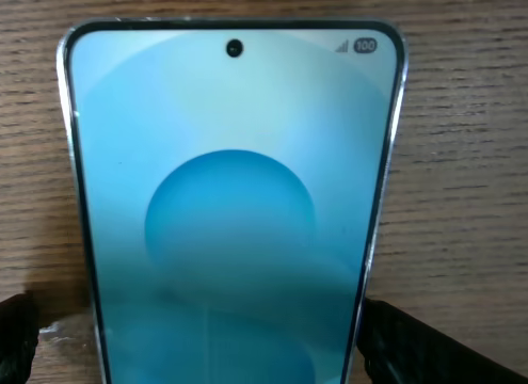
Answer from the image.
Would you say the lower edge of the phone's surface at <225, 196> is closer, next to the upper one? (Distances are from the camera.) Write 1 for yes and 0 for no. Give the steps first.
Normal (right, down, forward): [0.19, 0.32, -0.93]
Result: 0

